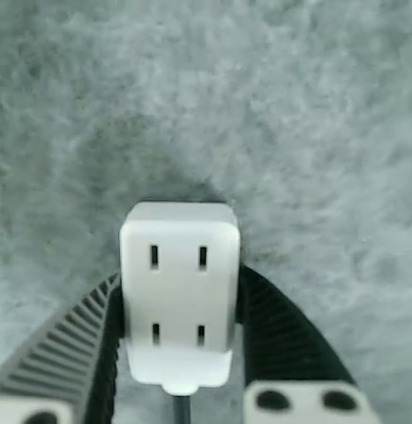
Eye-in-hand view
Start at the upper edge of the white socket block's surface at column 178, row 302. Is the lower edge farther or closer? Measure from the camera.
Farther
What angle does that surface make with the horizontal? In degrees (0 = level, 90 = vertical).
0°
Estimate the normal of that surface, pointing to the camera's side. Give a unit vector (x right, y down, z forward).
[0.02, 0.34, -0.94]
